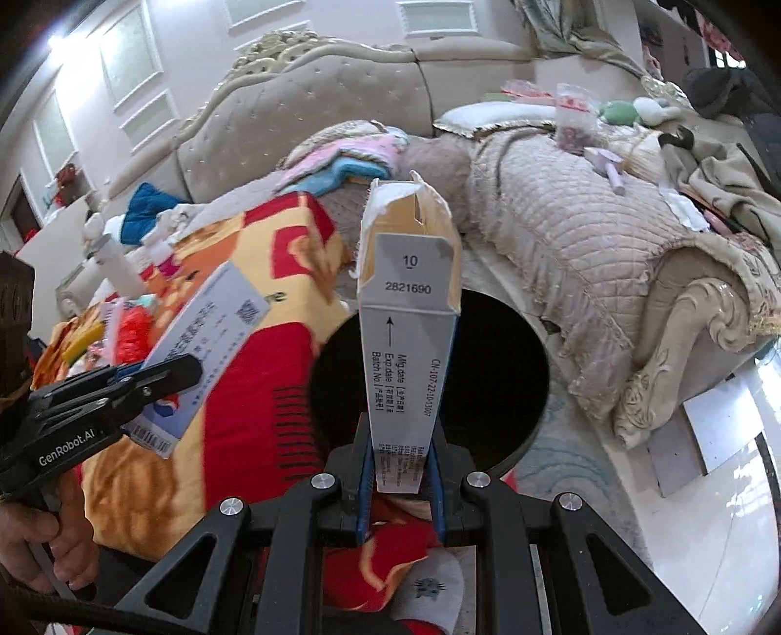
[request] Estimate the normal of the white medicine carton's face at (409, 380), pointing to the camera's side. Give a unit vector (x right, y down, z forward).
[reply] x=-0.06, y=0.55, z=-0.83
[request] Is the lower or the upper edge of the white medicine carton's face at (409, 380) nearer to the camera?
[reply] The upper edge
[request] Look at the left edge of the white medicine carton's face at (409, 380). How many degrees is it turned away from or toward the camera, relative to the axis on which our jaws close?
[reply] 3° away from the camera
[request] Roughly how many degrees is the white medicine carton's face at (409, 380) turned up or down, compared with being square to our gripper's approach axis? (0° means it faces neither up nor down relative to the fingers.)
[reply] 24° down
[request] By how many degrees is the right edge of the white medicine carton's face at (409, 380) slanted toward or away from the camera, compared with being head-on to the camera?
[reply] 1° toward the camera
